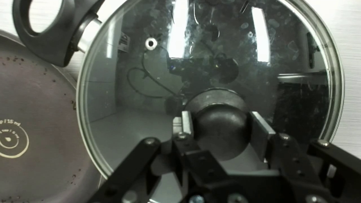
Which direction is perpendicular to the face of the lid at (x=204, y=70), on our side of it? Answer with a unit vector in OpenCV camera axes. (0.01, 0.26, -0.97)
